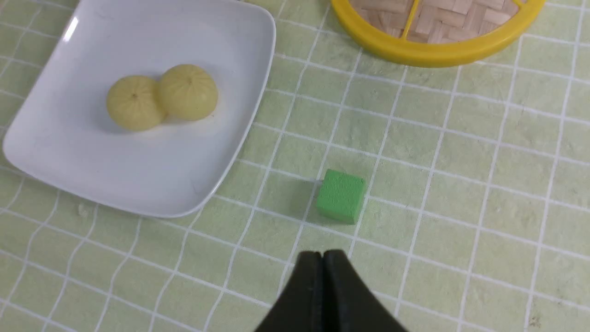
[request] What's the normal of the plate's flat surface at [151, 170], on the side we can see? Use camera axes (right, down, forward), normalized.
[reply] [-0.17, -0.32, -0.93]
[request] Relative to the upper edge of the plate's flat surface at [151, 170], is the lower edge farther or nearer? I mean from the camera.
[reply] Nearer
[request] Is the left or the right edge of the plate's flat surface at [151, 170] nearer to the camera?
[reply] The right edge
